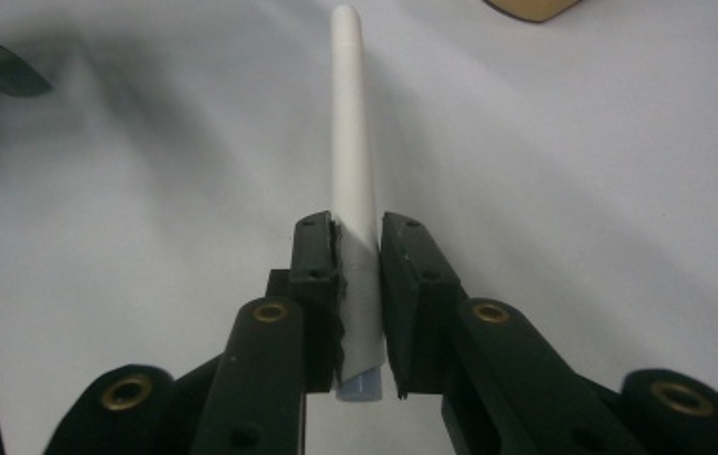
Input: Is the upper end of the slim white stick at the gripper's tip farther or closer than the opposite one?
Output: farther
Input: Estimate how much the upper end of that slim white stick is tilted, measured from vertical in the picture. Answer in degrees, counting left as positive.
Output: 4
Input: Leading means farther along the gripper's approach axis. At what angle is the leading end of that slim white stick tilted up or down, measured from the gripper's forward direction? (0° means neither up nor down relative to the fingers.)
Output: 44 degrees up
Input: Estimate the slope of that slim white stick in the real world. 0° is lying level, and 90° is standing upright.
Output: 3 degrees
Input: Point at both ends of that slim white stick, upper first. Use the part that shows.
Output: 342,6 and 369,400
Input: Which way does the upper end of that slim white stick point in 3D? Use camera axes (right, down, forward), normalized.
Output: (-0.06, -0.88, 0.46)
